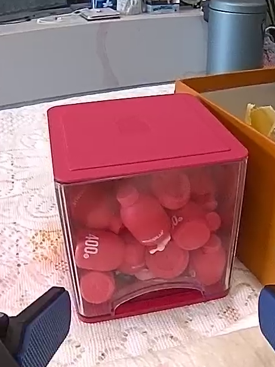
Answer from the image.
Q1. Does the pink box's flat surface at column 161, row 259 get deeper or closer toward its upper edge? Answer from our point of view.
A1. Closer.

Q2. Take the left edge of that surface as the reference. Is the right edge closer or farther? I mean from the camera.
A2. Farther.

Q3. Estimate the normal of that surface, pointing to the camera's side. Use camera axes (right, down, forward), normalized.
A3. (0.19, 0.42, -0.89)

